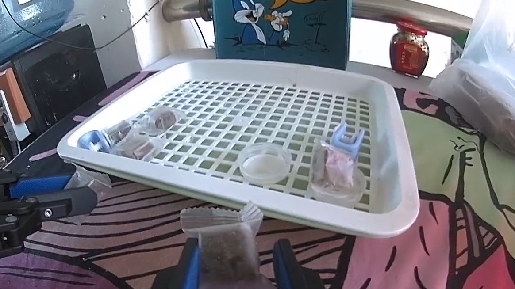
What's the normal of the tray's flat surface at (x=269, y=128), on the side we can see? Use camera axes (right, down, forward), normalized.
x=-0.04, y=-0.84, z=-0.55

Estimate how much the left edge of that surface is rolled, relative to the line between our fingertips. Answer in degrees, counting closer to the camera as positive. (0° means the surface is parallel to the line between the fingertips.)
-5

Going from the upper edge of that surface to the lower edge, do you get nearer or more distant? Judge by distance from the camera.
nearer

